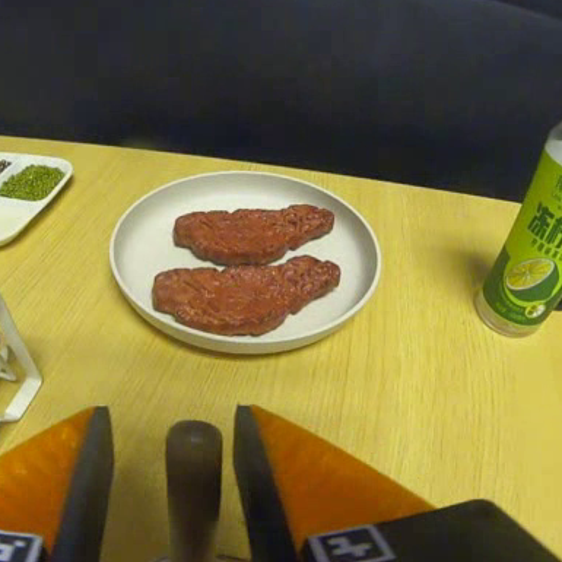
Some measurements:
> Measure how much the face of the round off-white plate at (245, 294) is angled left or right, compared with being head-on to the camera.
2 degrees right
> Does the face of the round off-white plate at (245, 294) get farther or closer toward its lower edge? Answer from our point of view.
Closer
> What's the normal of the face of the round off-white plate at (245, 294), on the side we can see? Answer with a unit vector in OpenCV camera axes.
(0.08, -0.65, -0.76)
